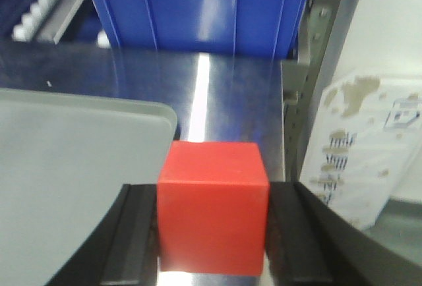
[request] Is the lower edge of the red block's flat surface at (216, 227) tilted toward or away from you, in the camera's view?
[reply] away
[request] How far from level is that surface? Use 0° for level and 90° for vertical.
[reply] 63 deg
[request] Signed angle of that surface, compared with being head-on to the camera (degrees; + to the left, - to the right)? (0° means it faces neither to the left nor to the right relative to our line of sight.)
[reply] -2
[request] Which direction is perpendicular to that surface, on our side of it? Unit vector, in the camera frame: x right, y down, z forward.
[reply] x=0.02, y=0.39, z=-0.92
